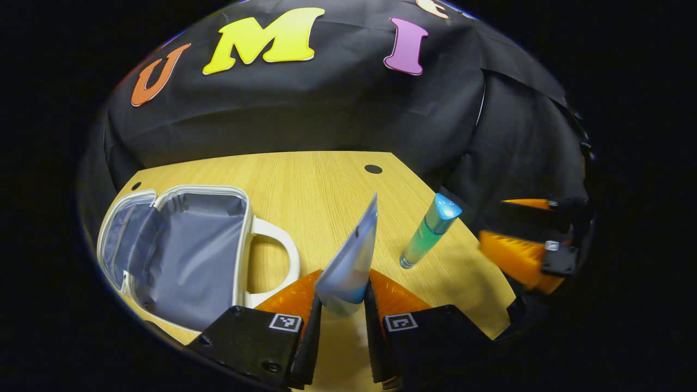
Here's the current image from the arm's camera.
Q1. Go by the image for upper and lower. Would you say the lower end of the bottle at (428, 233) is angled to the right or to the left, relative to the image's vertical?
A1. Left.

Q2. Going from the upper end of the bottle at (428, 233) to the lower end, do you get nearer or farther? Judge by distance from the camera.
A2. Farther.

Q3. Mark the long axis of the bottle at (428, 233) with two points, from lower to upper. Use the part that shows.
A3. (402, 267) and (449, 198)

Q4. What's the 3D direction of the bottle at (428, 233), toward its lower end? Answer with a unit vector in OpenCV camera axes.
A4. (-0.08, 0.80, 0.60)

